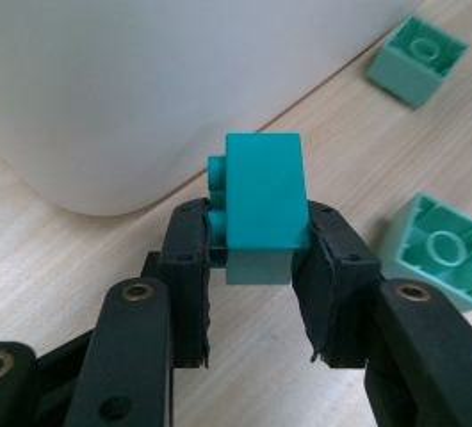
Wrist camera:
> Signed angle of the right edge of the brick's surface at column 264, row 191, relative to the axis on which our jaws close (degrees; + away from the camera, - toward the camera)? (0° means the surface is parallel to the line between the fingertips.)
5
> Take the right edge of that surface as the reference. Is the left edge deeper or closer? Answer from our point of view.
Closer.
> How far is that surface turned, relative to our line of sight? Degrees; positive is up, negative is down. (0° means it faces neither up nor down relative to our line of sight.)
20
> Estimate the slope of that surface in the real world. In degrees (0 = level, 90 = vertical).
9°.
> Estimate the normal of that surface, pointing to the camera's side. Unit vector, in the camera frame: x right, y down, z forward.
(0.12, -0.29, -0.95)
